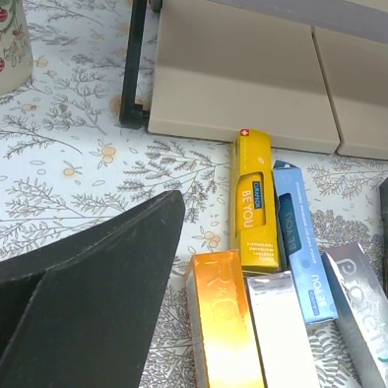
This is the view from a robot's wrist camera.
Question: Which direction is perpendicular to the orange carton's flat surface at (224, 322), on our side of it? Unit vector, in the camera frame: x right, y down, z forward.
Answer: x=0.15, y=-0.49, z=-0.86

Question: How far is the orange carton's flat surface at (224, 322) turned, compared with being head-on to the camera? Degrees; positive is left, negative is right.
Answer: -12

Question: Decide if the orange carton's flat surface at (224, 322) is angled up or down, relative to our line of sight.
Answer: Up

